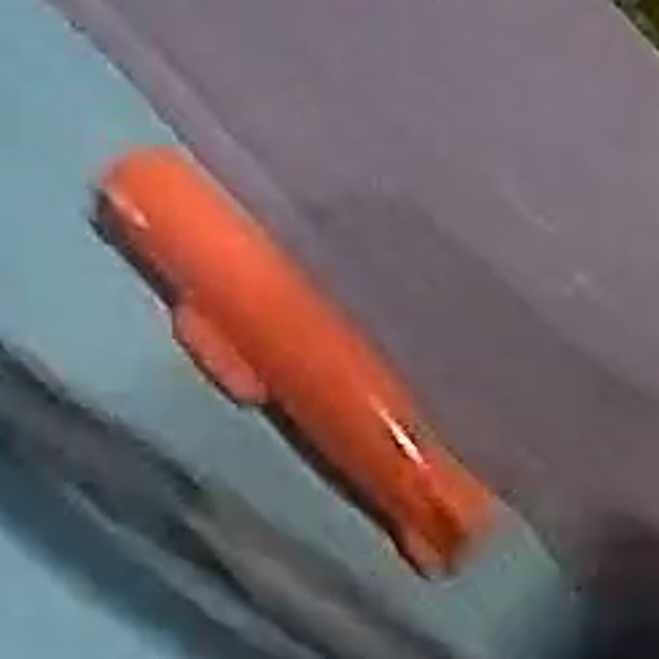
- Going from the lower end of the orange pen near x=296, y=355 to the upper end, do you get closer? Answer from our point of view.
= Nope
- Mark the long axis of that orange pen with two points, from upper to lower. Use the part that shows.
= x=118, y=161 and x=465, y=557
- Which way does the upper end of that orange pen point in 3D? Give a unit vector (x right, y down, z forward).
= x=-0.67, y=-0.71, z=0.23
